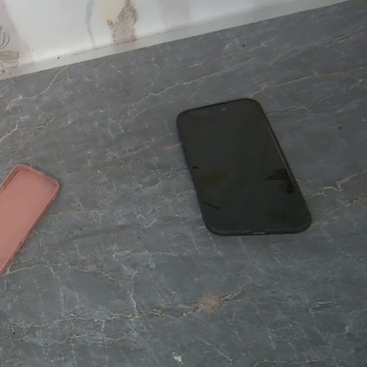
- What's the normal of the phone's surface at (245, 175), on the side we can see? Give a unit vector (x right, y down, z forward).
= (0.01, -0.49, -0.87)
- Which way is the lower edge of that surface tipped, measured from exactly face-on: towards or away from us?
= Towards us.
